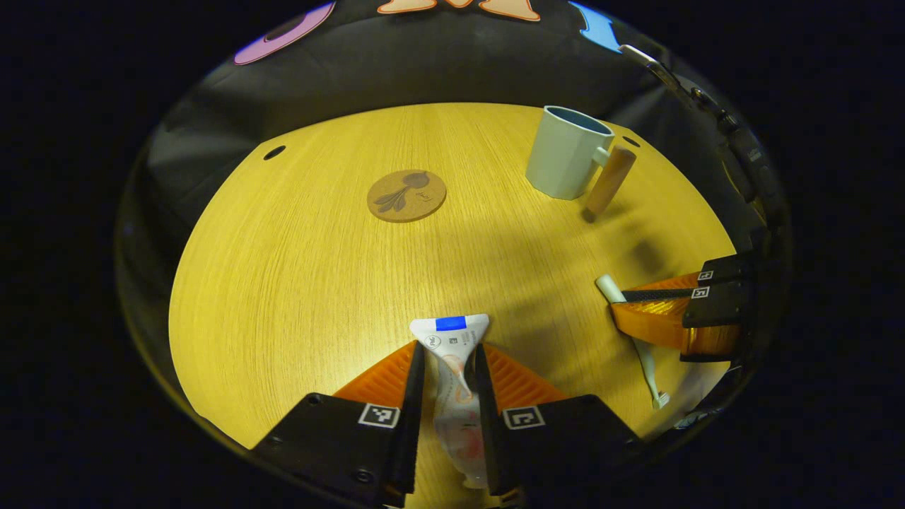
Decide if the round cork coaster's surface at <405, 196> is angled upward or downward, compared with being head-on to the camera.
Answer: Upward
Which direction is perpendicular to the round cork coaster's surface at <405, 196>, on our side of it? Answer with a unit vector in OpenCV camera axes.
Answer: (0.00, -0.50, -0.87)
